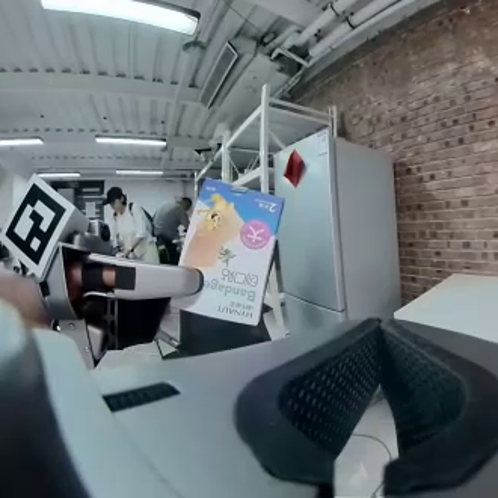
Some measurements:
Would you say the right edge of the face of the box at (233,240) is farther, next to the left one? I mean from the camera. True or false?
False
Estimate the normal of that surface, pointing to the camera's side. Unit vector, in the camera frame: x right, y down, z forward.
x=-0.16, y=-0.07, z=-0.98
